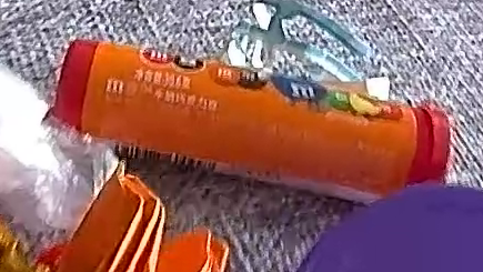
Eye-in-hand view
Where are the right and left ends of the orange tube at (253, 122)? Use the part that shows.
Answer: (446, 171) and (57, 83)
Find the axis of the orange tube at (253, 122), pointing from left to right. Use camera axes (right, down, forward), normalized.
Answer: [0.97, 0.21, 0.10]
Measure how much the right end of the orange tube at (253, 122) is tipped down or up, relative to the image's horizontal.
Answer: 13° down.
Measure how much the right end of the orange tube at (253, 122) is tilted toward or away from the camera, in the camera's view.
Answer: 7° away.
